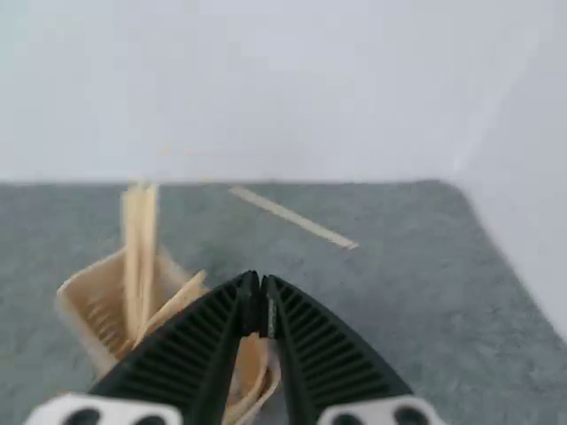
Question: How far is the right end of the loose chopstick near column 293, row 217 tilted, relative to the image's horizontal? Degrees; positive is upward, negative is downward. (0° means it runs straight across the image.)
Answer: -26

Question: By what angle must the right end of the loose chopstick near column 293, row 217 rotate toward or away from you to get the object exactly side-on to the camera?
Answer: turn it 12 degrees away from me

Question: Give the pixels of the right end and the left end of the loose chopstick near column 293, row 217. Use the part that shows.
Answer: column 356, row 248 and column 231, row 186

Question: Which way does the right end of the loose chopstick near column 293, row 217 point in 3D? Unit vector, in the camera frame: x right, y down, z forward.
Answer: x=0.87, y=0.43, z=-0.23

